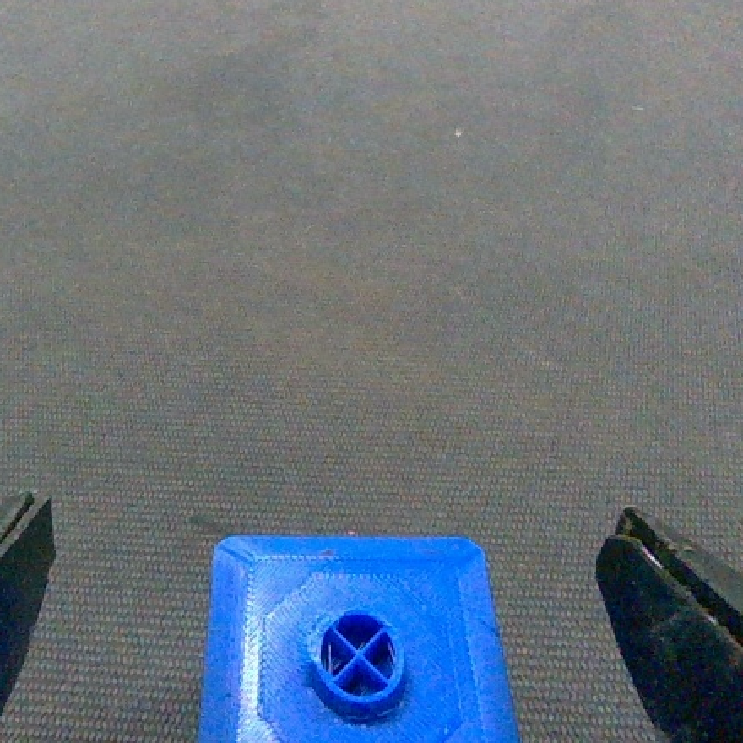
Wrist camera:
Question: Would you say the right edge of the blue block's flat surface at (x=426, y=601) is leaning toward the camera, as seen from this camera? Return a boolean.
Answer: false

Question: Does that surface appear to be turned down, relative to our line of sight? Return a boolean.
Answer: false

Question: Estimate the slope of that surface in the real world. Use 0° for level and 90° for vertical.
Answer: 3°

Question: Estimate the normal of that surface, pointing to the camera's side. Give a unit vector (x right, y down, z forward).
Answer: x=0.12, y=-0.70, z=-0.71

